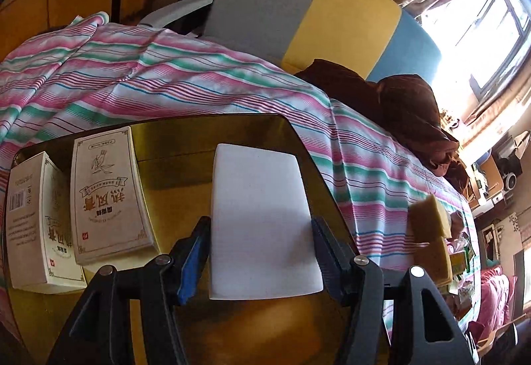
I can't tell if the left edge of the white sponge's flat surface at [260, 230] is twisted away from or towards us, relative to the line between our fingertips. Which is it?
Towards
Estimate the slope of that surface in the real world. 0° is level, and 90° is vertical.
8 degrees
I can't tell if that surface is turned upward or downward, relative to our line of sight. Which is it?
Up
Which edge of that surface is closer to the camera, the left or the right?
The left edge
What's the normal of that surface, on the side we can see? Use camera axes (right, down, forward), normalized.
(0.25, -0.52, -0.82)
